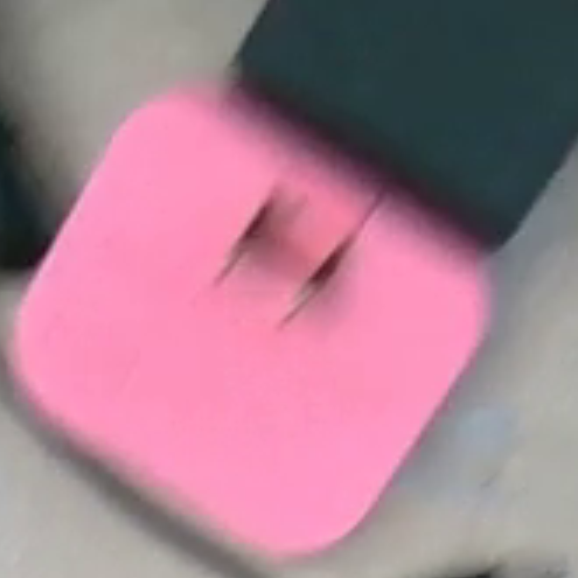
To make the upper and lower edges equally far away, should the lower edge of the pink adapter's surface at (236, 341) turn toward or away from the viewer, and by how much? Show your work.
Normal (right, down, forward): x=0.00, y=-0.01, z=-1.00
Result: Turn it toward the viewer by 1 degree
